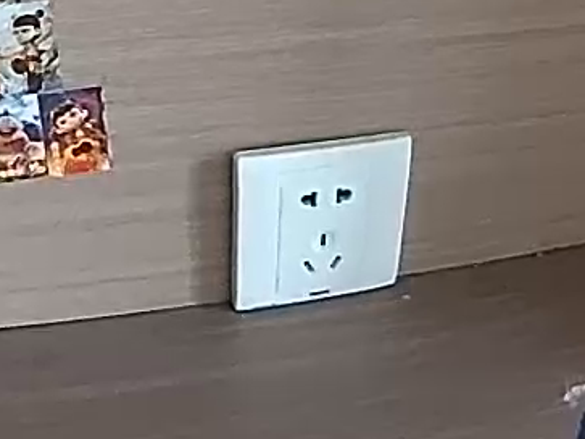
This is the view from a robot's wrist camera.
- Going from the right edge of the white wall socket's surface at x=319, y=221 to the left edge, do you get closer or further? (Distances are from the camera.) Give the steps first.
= Normal (right, down, forward): (0.31, 0.51, -0.81)
Result: closer
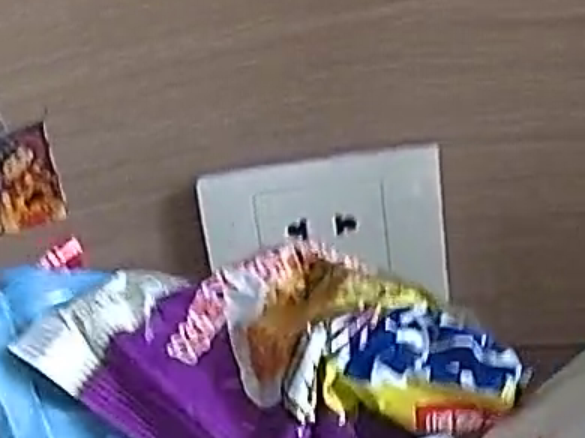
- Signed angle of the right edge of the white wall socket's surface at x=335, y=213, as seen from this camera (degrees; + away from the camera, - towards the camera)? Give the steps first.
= Normal (right, down, forward): (-0.13, 0.22, -0.97)
Result: -5
